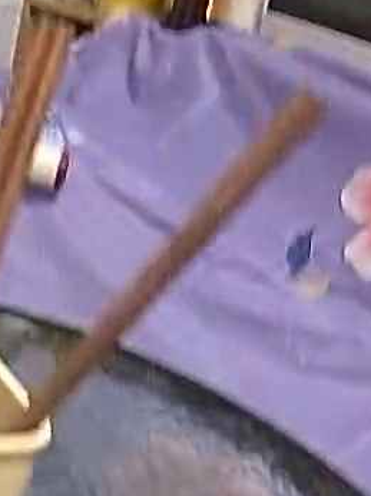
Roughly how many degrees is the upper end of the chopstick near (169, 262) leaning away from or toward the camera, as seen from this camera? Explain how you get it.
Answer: Ends: upper (314, 97); lower (21, 427)
Axis, lower to upper (right, down, forward): (0.66, -0.74, -0.12)
Result: 9 degrees toward
